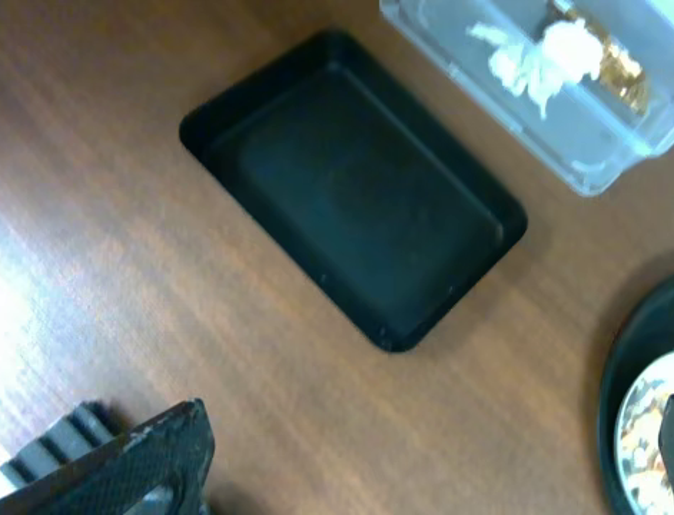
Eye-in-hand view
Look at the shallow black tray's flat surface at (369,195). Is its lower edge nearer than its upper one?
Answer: yes
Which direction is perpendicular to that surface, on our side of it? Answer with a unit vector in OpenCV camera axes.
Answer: (0.01, -0.27, -0.96)
